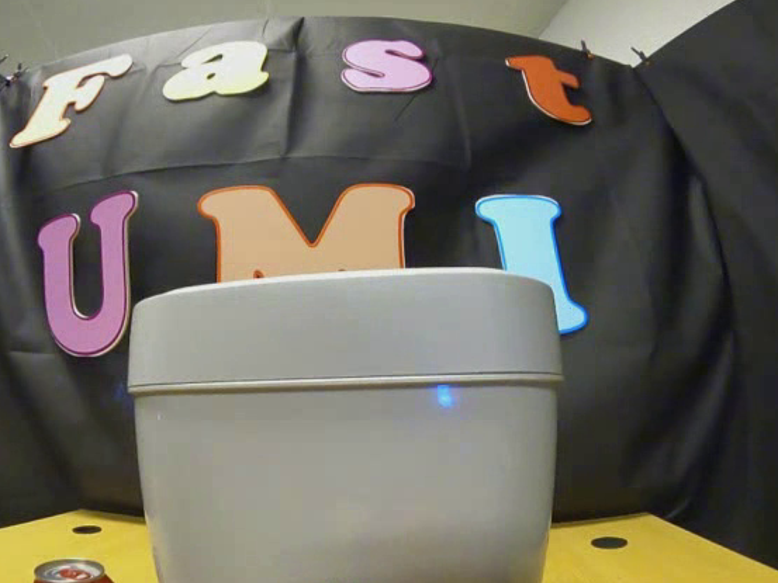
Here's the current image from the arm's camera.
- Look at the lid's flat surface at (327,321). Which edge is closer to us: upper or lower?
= Lower.
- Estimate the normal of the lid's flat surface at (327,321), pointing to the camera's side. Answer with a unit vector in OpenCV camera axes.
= (-0.01, -0.26, -0.96)
